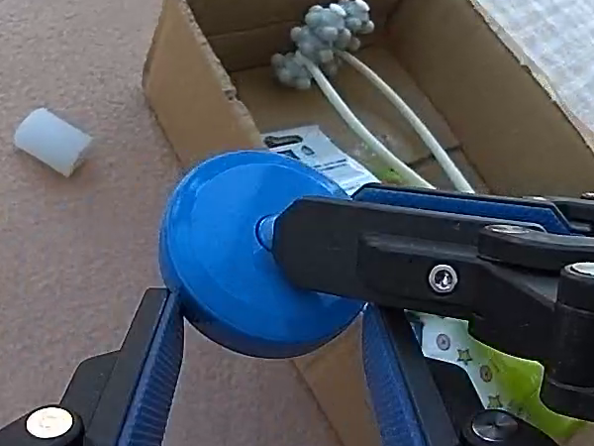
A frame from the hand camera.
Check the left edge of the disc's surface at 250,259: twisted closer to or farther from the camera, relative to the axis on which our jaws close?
closer

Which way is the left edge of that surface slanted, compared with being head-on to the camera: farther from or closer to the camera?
closer

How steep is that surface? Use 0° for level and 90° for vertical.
11°

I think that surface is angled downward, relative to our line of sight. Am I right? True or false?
false

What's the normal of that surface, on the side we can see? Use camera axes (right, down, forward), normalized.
x=0.31, y=-0.35, z=-0.88

